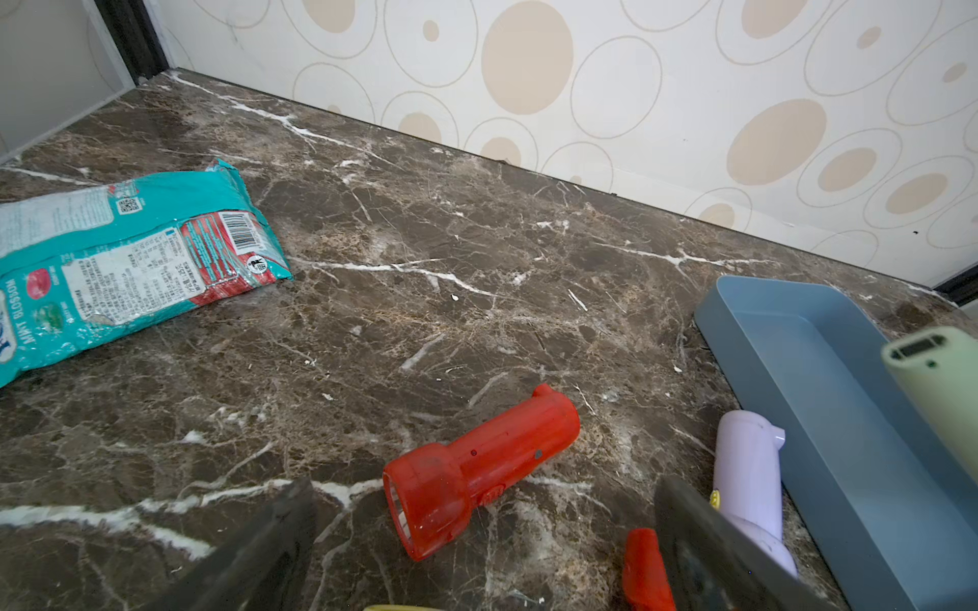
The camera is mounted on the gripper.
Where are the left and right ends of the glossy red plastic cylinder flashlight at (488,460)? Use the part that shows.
(393,521) and (573,405)

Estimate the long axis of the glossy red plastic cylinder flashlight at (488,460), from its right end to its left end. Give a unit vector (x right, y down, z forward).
[-0.79, 0.24, -0.57]

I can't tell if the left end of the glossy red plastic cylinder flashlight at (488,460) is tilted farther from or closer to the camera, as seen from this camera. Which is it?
closer

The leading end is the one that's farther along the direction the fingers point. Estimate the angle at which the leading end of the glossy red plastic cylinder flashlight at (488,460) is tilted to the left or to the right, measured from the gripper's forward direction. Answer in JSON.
{"direction": "right", "degrees": 53}

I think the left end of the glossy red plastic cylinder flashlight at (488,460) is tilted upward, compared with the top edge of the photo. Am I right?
no

